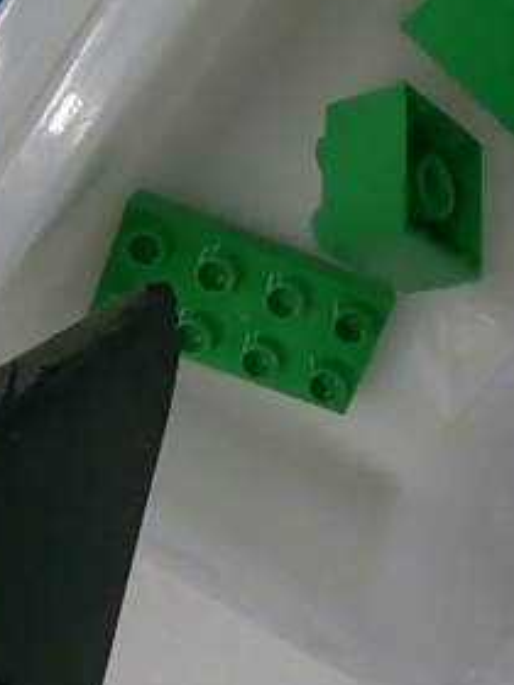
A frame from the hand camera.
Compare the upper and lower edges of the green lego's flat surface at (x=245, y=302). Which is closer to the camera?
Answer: the upper edge
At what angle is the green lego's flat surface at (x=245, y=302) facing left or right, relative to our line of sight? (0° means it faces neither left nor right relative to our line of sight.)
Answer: 6° left
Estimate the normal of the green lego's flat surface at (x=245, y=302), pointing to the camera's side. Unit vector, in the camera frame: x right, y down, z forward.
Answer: x=-0.08, y=0.41, z=-0.91
